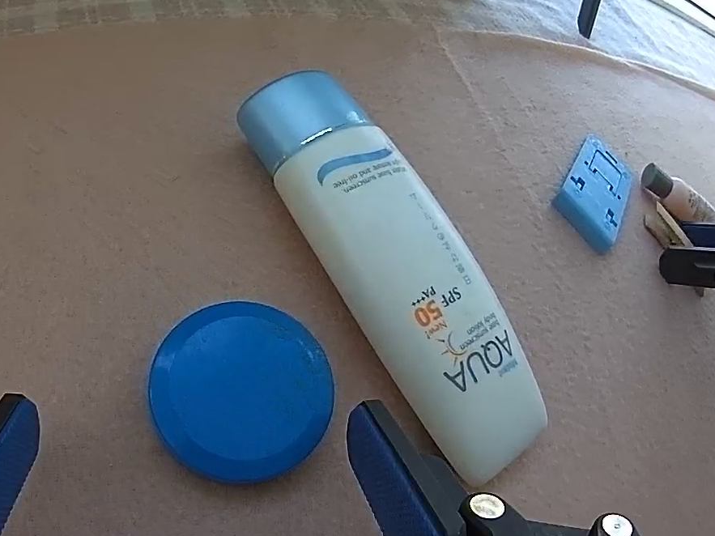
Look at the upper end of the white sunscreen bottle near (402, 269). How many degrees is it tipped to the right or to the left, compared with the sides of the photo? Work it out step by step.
Ends: upper (268, 81); lower (514, 468)
Result: 32° left
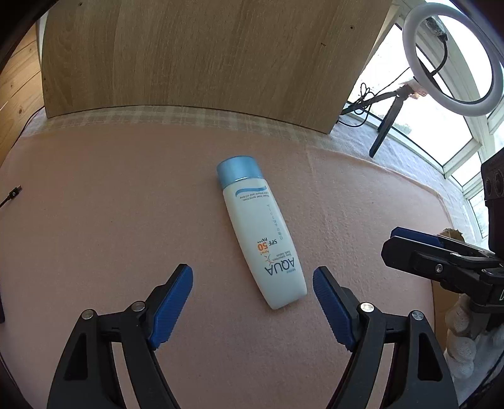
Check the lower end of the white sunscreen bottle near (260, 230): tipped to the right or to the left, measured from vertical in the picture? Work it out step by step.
Ends: lower (288, 304); upper (232, 156)
Result: right
